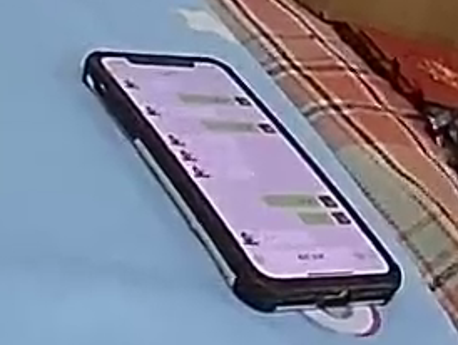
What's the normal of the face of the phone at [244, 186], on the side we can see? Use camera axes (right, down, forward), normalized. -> x=0.34, y=-0.81, z=-0.47
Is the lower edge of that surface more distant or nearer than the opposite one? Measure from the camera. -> nearer
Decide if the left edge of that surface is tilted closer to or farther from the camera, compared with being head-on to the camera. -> closer
